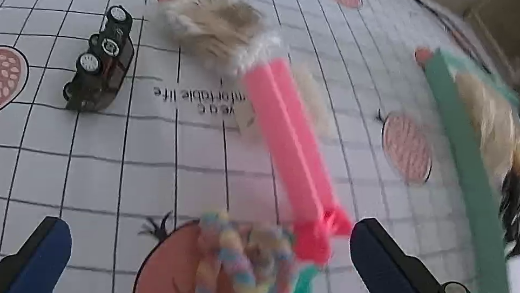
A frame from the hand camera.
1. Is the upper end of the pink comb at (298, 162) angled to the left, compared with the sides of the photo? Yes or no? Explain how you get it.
Ends: upper (259, 64); lower (332, 261)
Result: Yes
